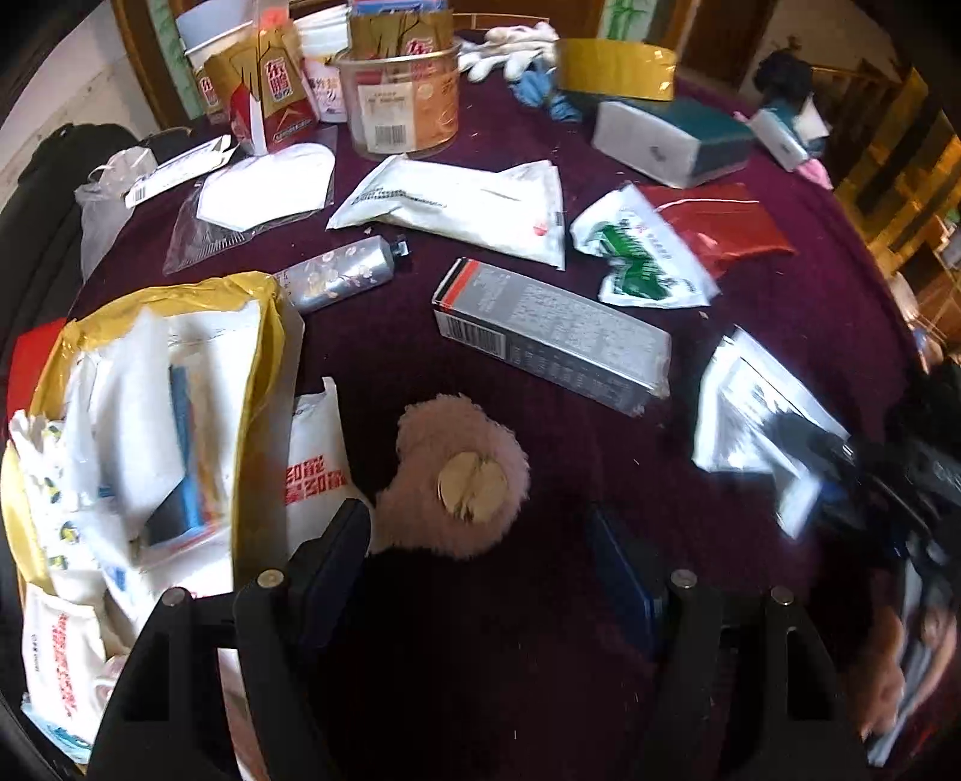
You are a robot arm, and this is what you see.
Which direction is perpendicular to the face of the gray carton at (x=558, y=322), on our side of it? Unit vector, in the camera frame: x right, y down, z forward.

(-0.07, -0.37, -0.92)

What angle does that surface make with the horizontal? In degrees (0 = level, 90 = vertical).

8°.

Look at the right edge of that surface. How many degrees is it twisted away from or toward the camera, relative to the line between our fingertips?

6° toward the camera.

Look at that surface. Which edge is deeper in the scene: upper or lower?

The upper edge.

